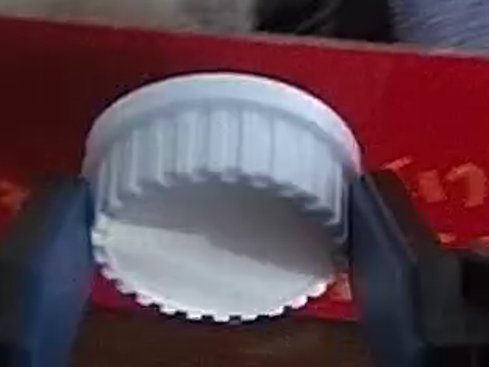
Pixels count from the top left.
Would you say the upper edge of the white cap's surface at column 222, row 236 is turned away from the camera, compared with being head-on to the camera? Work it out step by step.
Normal (right, down, forward): [-0.07, 0.66, -0.75]
Result: No.
